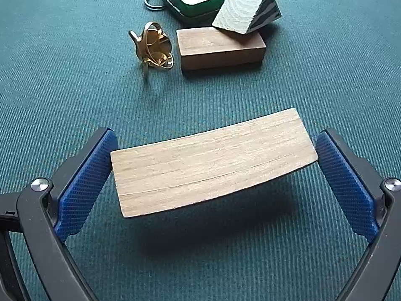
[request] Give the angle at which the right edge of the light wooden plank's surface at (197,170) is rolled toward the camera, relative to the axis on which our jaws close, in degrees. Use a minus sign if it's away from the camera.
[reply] -3
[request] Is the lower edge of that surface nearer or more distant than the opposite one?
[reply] nearer
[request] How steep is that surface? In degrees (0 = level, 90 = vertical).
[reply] 5 degrees
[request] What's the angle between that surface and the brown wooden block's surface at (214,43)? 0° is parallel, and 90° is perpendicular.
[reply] 4 degrees
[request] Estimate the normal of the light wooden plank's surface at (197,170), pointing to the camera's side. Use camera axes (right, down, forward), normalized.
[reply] (0.01, -0.33, -0.94)
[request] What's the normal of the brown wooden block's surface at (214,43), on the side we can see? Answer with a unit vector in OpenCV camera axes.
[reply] (0.01, -0.40, -0.92)
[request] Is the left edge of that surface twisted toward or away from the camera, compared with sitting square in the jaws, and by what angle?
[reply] toward by 3 degrees
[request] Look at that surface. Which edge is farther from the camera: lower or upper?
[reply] upper
